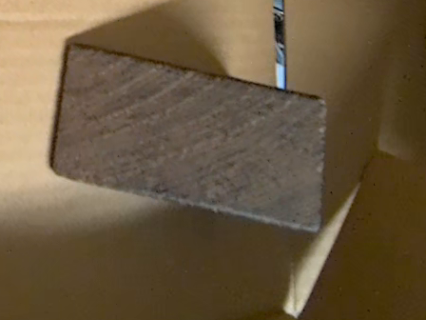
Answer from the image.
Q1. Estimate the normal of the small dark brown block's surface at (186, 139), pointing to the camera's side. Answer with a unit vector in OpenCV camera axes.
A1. x=0.52, y=0.23, z=-0.82

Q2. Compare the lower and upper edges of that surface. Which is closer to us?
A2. upper

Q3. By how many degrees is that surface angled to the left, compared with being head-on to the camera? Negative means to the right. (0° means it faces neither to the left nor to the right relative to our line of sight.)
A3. -31

